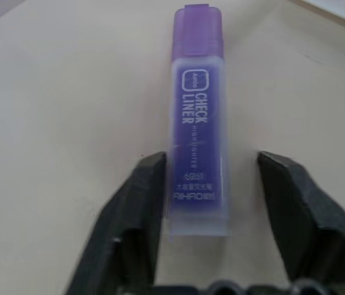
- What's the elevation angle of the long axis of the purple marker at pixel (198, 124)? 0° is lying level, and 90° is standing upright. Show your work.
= Ends: upper (200, 4); lower (196, 235)
Axis, lower to upper (right, down, forward): x=0.05, y=-0.95, z=0.32
Up: x=-0.20, y=-0.40, z=-0.90
Result: 5°
